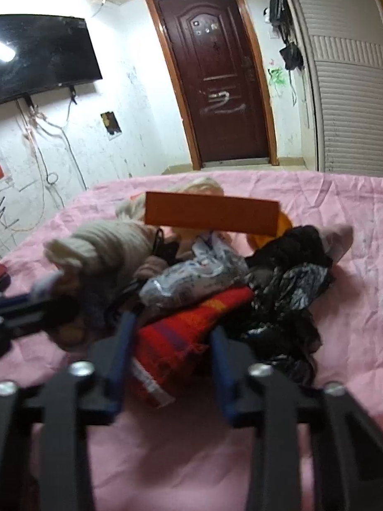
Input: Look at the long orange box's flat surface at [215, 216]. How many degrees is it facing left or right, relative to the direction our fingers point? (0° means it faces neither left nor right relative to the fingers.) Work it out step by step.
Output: Normal (right, down, forward): x=-0.14, y=0.11, z=-0.98
Fingers: x=-0.09, y=-0.23, z=0.97
Result: left by 13°
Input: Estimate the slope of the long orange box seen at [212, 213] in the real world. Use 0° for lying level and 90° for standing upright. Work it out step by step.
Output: Ends: right [278, 220]; left [145, 208]
Axis, left to right (right, down, forward): x=0.99, y=0.11, z=-0.13
Up: x=-0.17, y=-0.78, z=-0.60
Result: 10°
